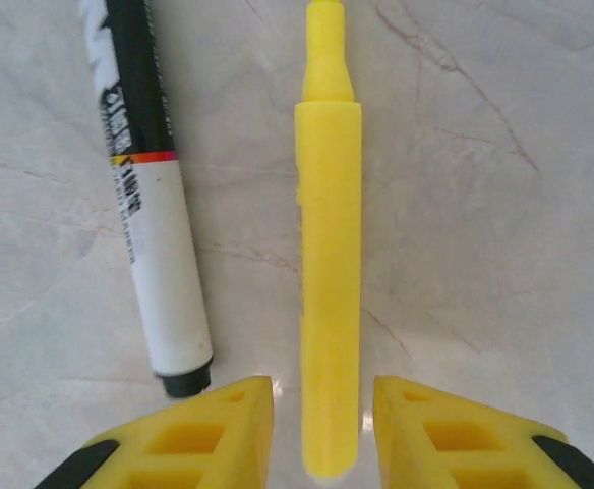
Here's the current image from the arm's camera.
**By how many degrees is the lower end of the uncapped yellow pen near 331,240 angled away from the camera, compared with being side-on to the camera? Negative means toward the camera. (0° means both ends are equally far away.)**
16

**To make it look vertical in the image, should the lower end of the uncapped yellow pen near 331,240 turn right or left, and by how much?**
turn it 1° left

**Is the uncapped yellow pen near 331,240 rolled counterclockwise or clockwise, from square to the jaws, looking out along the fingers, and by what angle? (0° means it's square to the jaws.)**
1° counterclockwise

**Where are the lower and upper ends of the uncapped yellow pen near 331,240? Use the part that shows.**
335,478 and 327,0

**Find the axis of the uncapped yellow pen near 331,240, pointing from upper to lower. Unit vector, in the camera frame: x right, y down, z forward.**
(0.03, 0.98, 0.21)

